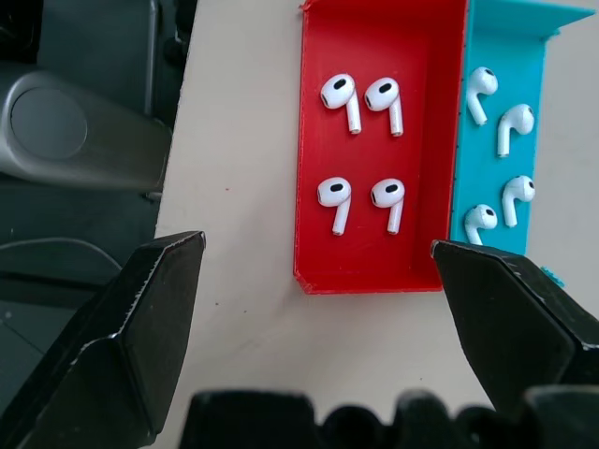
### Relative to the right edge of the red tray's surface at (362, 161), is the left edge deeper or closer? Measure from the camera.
closer

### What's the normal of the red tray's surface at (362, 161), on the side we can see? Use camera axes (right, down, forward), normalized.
x=0.16, y=0.09, z=-0.98

